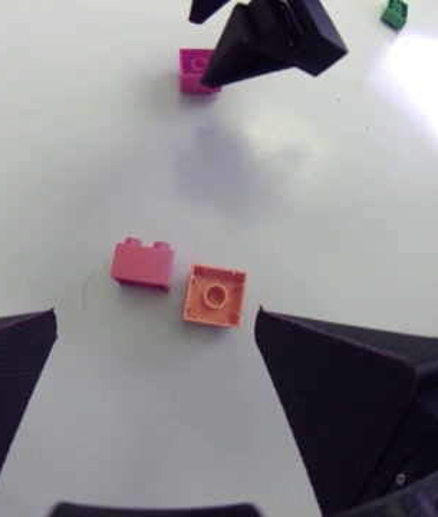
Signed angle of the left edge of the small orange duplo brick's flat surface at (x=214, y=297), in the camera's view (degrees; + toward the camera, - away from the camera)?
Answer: 0
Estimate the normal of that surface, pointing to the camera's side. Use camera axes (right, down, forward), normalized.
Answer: [0.01, -0.19, -0.98]
